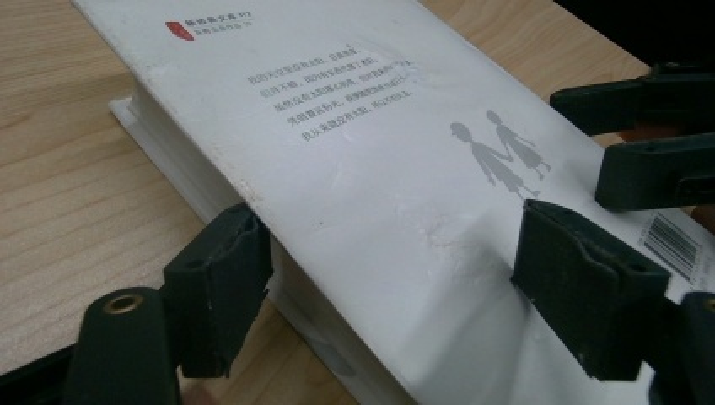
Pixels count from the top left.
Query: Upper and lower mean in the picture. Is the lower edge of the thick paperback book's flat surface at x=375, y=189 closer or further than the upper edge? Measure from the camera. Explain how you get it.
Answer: Normal (right, down, forward): x=0.31, y=-0.51, z=-0.80
Result: Closer.
